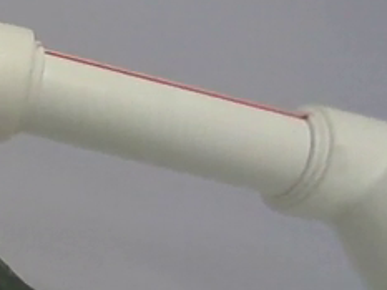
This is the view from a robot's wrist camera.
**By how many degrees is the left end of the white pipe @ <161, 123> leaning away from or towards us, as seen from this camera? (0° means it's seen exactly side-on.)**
towards by 23°

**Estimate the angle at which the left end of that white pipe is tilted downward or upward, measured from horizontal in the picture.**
up by 16°

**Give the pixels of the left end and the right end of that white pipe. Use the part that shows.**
<35, 86> and <305, 165>

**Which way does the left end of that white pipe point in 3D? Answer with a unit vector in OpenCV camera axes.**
x=-0.86, y=-0.28, z=-0.42

